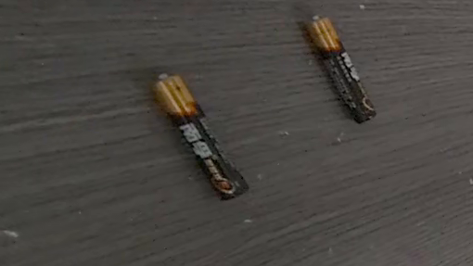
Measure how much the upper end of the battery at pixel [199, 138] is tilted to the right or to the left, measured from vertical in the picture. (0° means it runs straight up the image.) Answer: Left by 31°.
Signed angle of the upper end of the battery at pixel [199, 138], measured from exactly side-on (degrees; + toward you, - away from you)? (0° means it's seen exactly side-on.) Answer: 4
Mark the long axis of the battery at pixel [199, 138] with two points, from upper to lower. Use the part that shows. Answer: [160, 74] and [234, 197]
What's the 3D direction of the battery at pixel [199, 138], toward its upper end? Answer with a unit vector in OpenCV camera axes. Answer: (-0.43, -0.90, -0.08)
